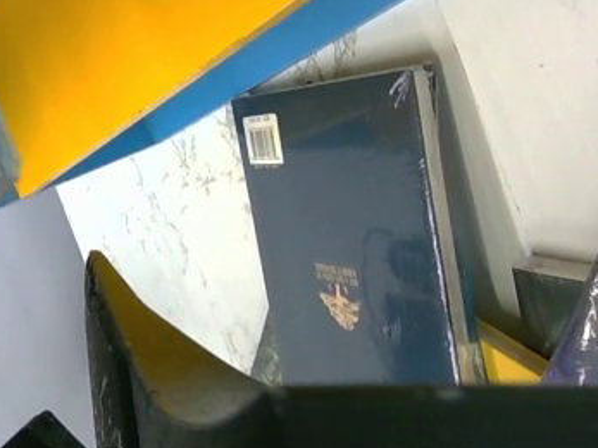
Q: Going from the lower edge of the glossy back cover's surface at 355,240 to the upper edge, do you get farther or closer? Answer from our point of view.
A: Closer
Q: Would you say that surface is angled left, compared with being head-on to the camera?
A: Yes
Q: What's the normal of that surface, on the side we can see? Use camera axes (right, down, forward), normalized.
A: (-0.76, 0.22, -0.61)
